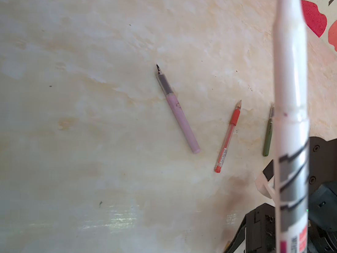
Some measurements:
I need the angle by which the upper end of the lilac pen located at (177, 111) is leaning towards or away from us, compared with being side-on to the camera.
Away from us by 12°.
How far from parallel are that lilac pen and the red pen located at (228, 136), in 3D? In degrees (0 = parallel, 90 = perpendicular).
50°.
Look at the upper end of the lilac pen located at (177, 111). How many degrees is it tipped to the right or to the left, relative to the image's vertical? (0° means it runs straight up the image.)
To the left by 26°.
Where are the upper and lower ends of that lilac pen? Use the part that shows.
(155, 64) and (197, 152)
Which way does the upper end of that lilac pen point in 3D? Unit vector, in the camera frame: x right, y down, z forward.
[-0.40, -0.90, 0.16]
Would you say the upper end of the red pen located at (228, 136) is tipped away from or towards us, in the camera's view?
Away from us.
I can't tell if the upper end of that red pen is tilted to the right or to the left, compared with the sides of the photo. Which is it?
To the right.
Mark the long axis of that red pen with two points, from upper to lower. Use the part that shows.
(240, 100) and (216, 172)
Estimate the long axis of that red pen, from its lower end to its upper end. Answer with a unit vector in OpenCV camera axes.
[0.40, -0.81, 0.44]
